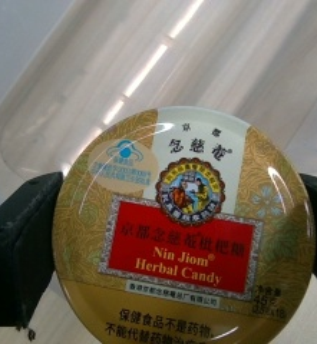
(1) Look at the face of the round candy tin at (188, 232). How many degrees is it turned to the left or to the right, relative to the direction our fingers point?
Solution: left by 2°
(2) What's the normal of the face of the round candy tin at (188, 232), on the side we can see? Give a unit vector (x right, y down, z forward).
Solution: [0.00, -0.06, -1.00]
